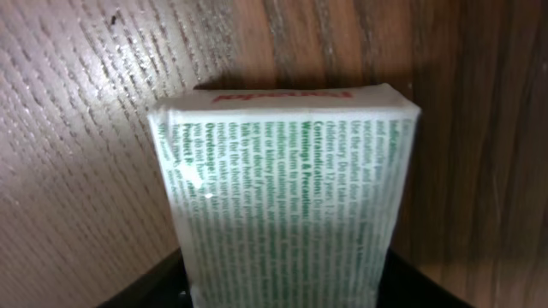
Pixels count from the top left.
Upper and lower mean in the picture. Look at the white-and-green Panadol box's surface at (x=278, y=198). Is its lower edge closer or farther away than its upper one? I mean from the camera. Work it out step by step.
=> Normal (right, down, forward): (-0.04, 0.37, -0.93)
Result: Farther away.
